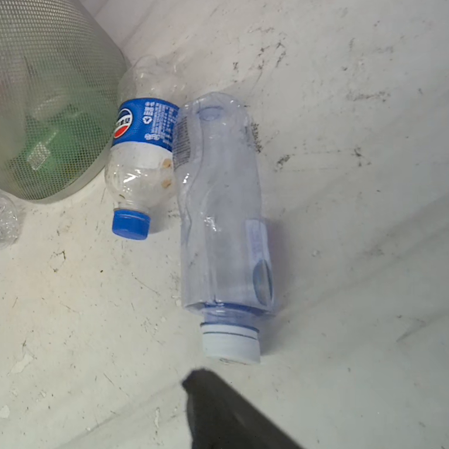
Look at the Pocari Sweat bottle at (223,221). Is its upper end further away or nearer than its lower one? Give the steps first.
Ends: upper (215,92); lower (231,361)
Axis, lower to upper (right, down, forward): [-0.02, -0.94, 0.34]
Result: further away
